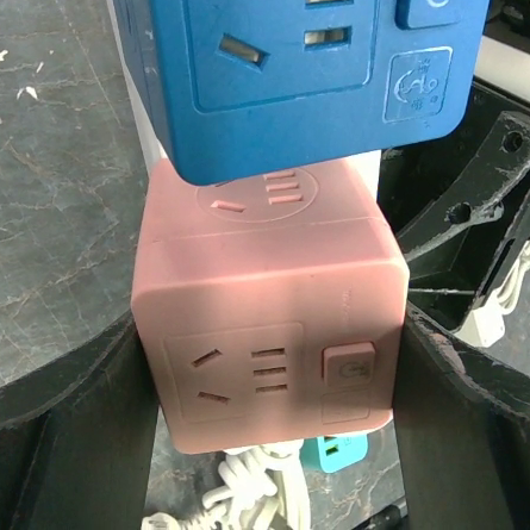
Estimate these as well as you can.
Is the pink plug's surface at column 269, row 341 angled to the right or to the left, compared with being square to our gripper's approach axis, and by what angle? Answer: Right by 8°.
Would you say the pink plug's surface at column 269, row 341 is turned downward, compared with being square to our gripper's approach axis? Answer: No.
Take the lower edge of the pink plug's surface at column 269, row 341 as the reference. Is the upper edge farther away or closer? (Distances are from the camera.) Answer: Closer.
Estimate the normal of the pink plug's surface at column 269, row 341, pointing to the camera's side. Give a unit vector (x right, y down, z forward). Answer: [0.10, 0.51, -0.86]
